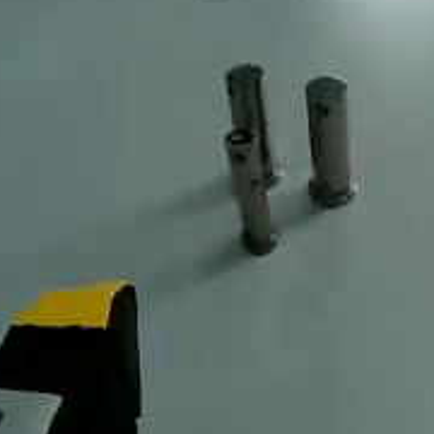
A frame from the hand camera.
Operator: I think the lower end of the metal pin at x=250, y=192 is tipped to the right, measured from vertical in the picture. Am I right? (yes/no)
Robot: Yes
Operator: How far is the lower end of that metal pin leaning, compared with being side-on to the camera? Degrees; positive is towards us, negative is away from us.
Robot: -42
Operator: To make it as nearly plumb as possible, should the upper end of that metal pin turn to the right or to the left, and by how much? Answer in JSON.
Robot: {"turn": "none", "degrees": 0}
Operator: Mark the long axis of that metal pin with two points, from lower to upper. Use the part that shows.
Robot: x=262, y=254 and x=239, y=130
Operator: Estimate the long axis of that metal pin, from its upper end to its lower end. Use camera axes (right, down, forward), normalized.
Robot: (0.17, 0.71, 0.69)
